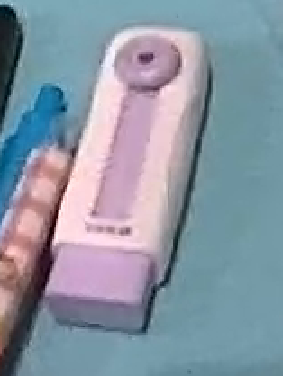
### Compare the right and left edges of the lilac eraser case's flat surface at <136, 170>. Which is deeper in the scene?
the left edge

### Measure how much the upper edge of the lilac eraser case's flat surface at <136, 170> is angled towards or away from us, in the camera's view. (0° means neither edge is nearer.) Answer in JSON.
{"direction": "away", "degrees": 40}

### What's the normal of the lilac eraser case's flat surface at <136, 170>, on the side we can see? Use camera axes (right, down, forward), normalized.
x=-0.14, y=-0.63, z=-0.76

